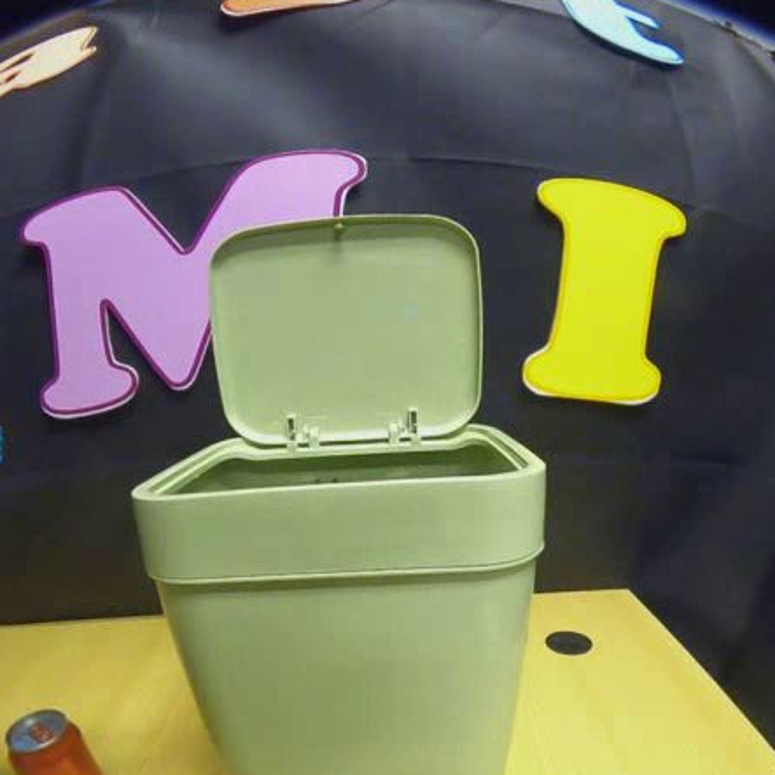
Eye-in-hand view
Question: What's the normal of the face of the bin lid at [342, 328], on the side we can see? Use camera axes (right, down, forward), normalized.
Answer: (0.00, 0.11, -0.99)

